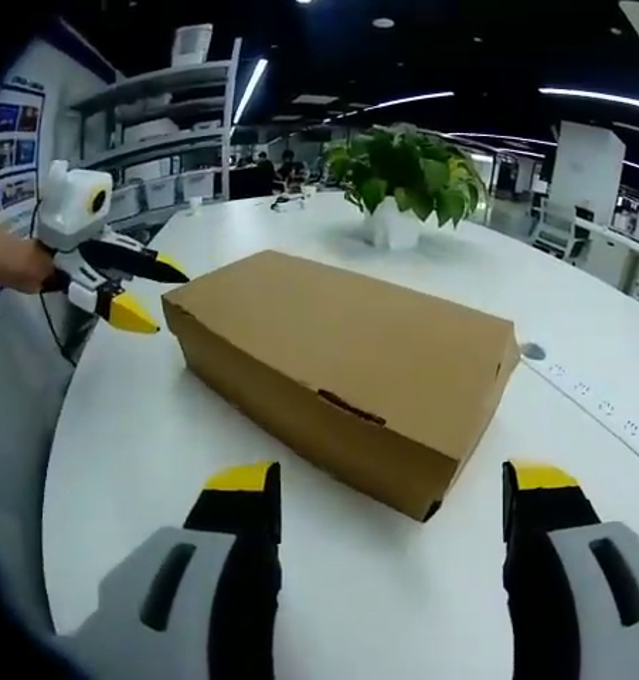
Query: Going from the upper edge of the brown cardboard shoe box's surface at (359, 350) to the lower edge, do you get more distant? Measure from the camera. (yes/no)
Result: No
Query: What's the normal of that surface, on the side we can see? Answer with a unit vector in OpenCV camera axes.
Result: x=-0.05, y=-0.82, z=-0.57
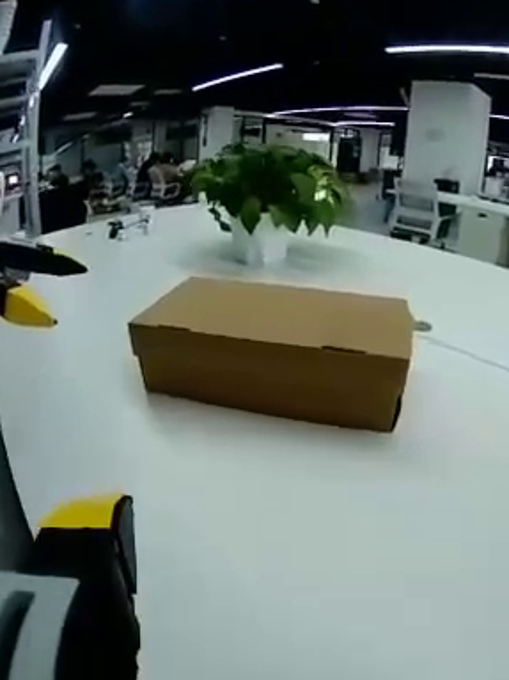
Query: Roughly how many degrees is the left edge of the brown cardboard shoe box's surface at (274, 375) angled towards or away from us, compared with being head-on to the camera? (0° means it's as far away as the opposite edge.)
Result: Away by 20°
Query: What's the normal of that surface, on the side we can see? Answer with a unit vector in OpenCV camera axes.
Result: x=-0.34, y=0.47, z=-0.81
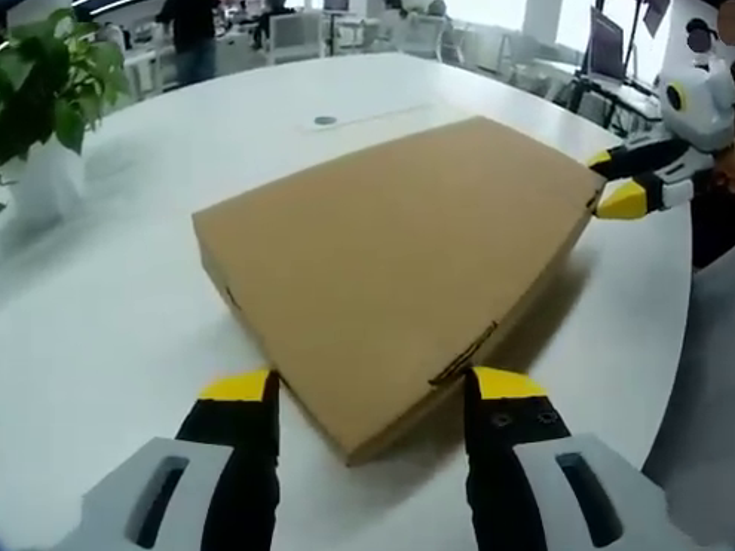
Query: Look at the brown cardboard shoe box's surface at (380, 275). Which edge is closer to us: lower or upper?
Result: Lower
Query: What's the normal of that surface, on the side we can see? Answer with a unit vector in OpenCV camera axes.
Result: x=0.01, y=-0.64, z=-0.77
